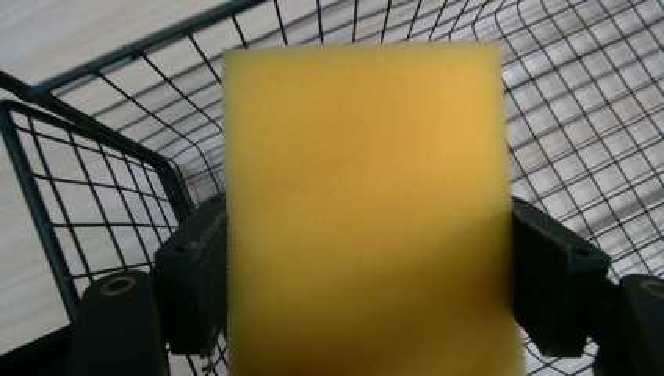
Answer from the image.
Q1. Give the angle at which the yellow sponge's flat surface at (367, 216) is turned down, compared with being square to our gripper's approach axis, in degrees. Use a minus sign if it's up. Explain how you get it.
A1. Normal (right, down, forward): [0.01, -0.03, -1.00]
Fingers: [0.00, -0.30, 0.95]
Result: -19

